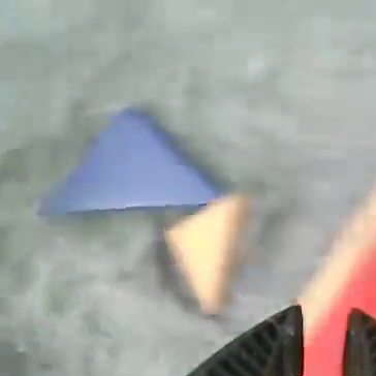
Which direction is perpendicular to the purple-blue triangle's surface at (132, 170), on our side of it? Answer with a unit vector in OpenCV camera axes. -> x=-0.32, y=0.10, z=-0.94
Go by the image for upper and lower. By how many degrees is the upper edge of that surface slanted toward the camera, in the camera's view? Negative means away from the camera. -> 4
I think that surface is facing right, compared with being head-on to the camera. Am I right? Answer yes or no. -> no
